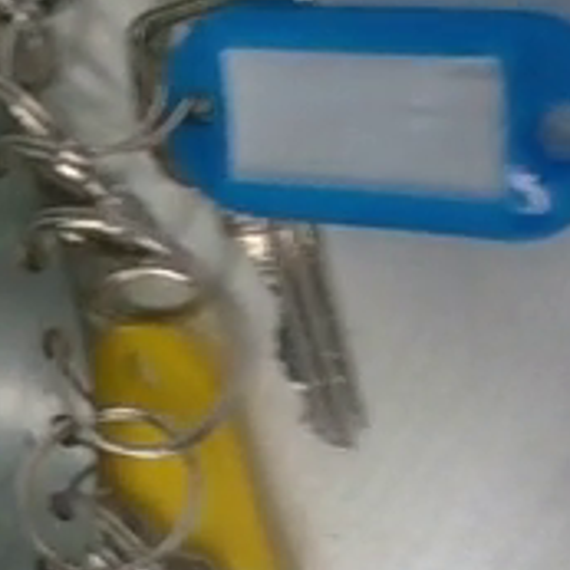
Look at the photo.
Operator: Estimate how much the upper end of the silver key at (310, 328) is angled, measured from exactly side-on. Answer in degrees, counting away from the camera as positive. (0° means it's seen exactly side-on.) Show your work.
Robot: Ends: upper (274, 205); lower (345, 448)
Axis, lower to upper (right, down, forward): x=-0.29, y=-0.93, z=-0.23
Result: -15
